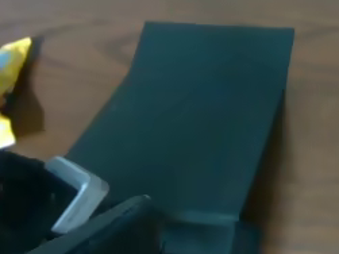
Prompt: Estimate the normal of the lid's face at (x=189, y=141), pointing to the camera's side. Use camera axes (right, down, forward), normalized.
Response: (-0.29, -0.69, -0.66)

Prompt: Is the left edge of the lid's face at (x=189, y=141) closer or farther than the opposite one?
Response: Farther

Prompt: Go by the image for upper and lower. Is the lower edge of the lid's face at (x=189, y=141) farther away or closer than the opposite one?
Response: Closer

